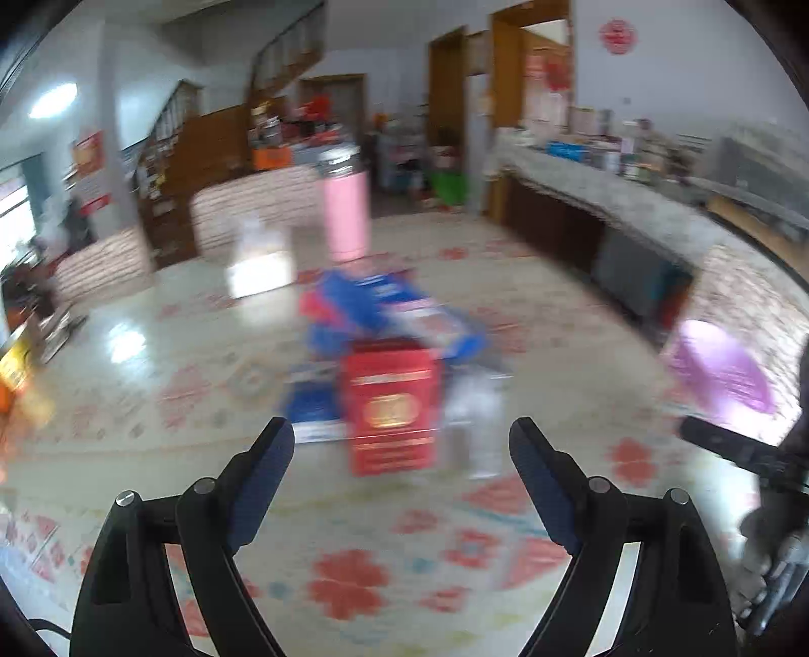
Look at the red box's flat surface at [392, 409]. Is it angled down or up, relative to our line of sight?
down
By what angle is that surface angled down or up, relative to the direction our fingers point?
3 deg up
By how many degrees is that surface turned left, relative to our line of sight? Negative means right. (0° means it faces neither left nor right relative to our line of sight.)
-14
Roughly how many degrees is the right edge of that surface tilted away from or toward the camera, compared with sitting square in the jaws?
13 deg away
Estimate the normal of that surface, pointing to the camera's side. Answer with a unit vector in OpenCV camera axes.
x=0.25, y=0.19, z=-0.95
